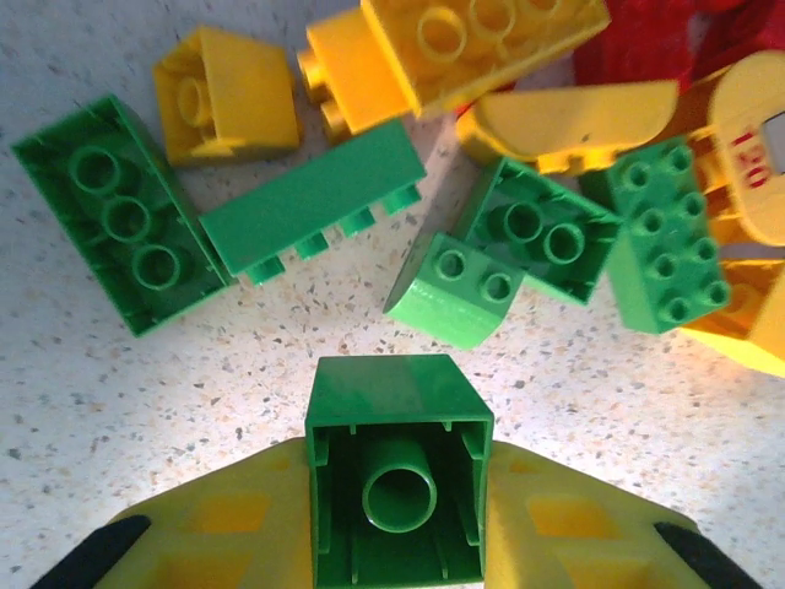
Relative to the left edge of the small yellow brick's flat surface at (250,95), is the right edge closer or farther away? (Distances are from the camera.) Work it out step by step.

Normal (right, down, forward): [0.74, -0.06, -0.67]
Result: Farther away.

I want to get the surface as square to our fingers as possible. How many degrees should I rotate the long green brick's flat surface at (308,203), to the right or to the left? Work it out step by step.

Normal (right, down, forward): [0.15, 0.08, -0.99]
Fingers: [0.02, -0.46, 0.89]
Result: Turn it to the left by 10°.

